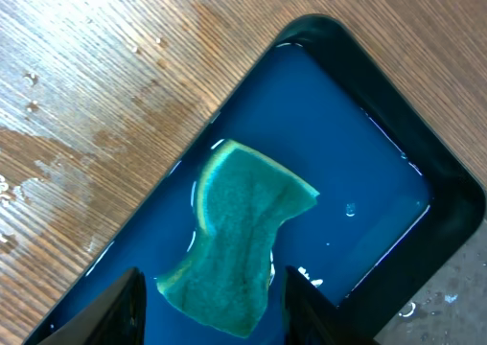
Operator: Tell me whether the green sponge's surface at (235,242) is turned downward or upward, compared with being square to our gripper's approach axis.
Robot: up
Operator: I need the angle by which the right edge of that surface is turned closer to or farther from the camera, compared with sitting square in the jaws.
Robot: 6 degrees farther
